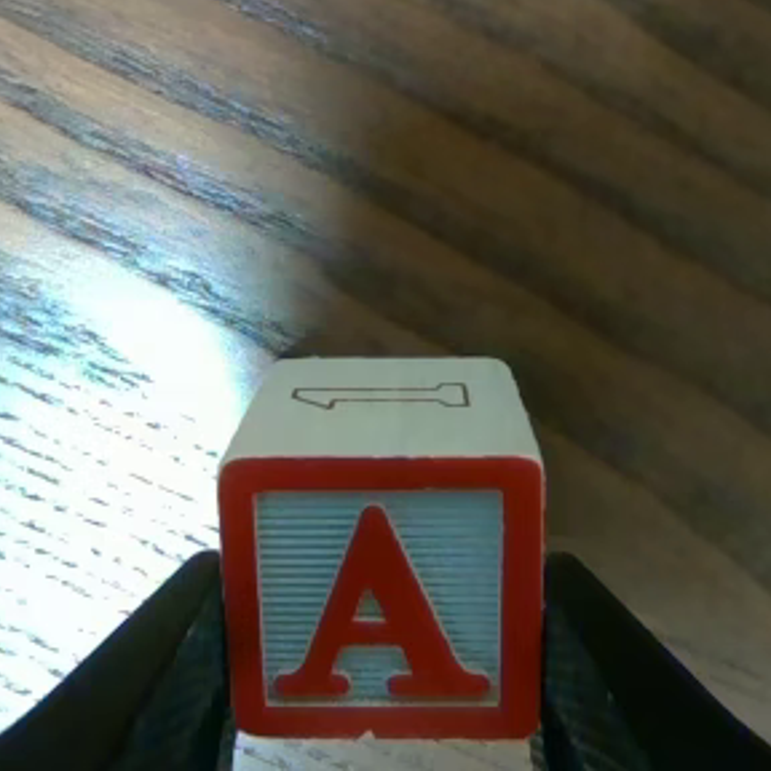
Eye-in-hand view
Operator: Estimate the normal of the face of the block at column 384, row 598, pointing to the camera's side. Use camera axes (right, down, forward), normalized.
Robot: x=-0.02, y=0.23, z=-0.97
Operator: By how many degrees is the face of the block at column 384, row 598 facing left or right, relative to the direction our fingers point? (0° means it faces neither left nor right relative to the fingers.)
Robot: 2° left
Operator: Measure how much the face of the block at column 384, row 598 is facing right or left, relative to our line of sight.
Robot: 1° left
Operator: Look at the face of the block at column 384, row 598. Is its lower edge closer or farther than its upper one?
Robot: Farther
